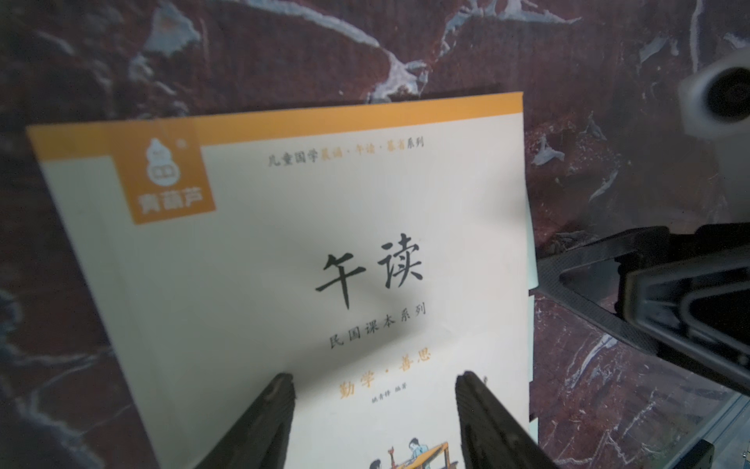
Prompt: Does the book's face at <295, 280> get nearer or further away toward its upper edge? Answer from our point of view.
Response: nearer

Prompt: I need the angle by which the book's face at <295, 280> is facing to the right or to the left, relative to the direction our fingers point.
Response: 24 degrees to the right

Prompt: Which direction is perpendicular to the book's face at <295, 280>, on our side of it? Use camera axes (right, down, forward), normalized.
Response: (0.39, 0.15, -0.91)

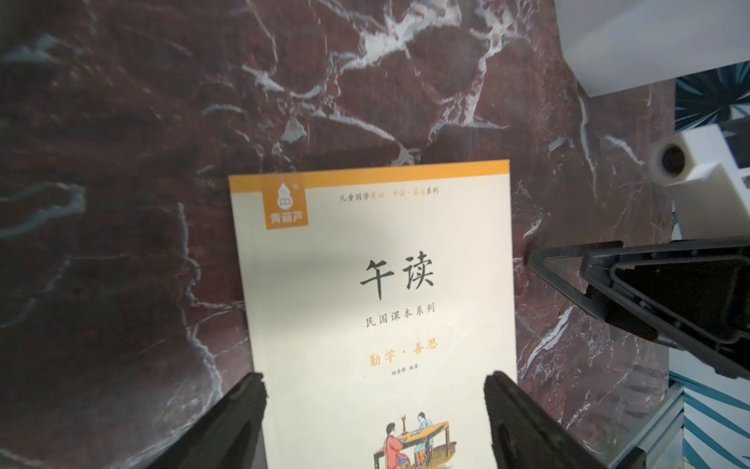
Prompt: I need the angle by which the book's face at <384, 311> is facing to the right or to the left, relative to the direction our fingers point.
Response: 31 degrees to the right

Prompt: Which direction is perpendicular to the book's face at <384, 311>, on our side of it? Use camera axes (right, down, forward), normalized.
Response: (0.48, 0.02, -0.88)

